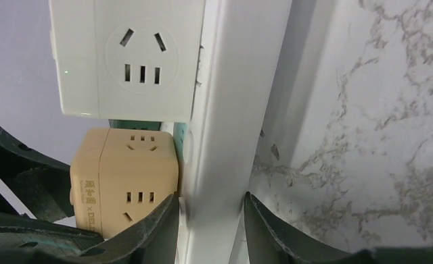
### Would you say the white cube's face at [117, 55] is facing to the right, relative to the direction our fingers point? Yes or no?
Yes.

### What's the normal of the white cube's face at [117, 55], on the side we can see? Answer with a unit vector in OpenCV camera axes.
x=0.16, y=0.34, z=-0.93

